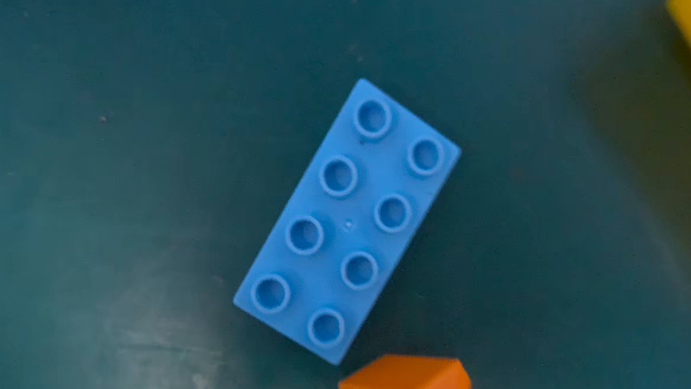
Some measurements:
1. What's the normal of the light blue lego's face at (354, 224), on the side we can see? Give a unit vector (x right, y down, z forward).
(0.03, -0.07, -1.00)
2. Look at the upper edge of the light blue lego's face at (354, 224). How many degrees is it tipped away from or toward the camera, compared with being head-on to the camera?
0°
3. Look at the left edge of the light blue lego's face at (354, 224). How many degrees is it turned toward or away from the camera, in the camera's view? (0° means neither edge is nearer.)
3° toward
